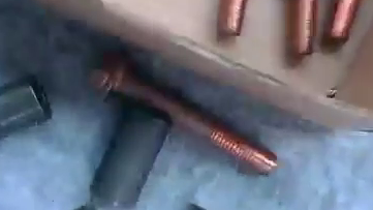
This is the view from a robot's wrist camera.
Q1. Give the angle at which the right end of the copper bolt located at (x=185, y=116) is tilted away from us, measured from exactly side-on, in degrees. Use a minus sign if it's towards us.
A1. -2

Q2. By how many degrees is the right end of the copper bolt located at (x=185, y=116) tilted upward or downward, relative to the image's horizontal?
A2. downward by 30 degrees

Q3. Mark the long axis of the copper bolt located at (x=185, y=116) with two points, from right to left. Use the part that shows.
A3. (x=275, y=168) and (x=98, y=64)

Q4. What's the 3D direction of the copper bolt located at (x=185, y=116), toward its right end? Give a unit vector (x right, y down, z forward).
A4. x=0.86, y=0.51, z=-0.04

